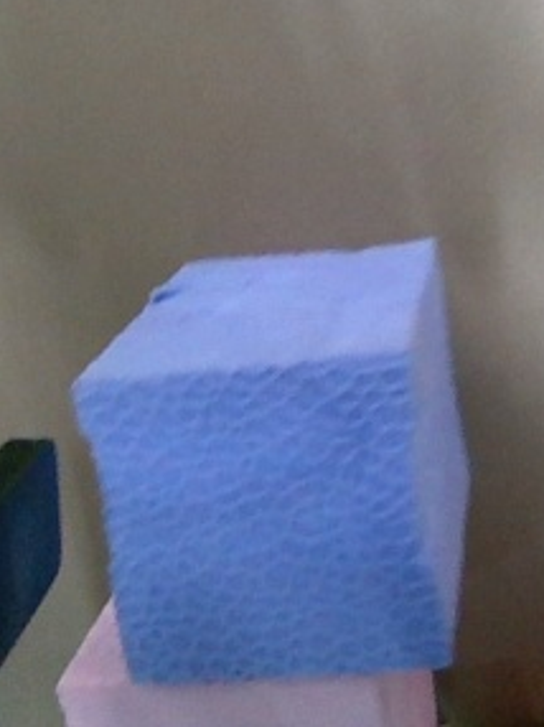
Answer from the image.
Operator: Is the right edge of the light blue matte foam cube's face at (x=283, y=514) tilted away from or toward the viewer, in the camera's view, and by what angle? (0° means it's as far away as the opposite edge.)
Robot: 12° toward
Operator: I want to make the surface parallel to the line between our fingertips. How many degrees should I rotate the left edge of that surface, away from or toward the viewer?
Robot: turn it 4° toward the viewer
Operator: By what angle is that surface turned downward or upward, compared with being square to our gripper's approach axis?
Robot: 4° down
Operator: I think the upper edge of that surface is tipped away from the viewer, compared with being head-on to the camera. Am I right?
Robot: no
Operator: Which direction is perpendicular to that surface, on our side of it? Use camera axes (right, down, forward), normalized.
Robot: (-0.20, 0.38, -0.90)
